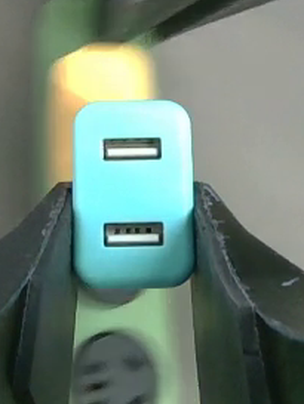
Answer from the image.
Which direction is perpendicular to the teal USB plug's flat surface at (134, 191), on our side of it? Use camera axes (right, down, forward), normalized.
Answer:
[0.06, 0.00, -1.00]
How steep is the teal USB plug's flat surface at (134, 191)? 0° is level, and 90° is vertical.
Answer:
17°
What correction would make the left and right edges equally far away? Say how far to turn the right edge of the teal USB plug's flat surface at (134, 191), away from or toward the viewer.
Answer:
turn it toward the viewer by 2°
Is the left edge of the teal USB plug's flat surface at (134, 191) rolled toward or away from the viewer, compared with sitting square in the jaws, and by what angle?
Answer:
toward the viewer by 2°
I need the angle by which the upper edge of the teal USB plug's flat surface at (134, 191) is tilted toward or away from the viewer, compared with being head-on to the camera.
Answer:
away from the viewer by 1°
